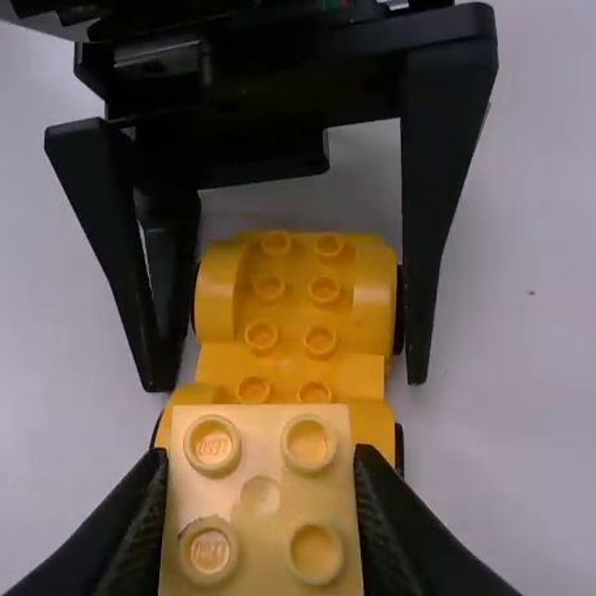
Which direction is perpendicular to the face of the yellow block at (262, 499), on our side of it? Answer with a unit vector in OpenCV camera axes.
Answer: (0.02, -0.52, -0.85)
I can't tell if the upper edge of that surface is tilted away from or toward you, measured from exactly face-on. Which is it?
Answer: Away.
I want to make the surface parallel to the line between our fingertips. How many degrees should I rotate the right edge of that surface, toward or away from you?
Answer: Turn it 2 deg away from me.
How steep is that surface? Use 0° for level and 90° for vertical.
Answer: 6 deg.
